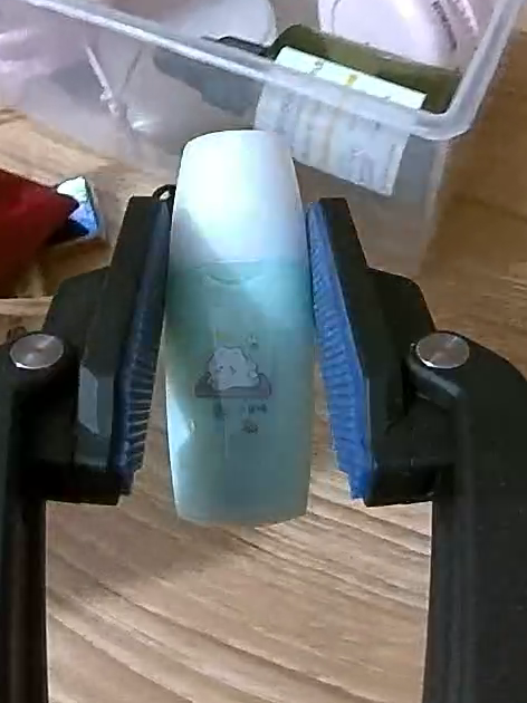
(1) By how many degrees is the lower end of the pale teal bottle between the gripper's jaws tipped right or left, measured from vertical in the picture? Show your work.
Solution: Ends: lower x=238, y=526; upper x=242, y=129
Result: 1 deg left.
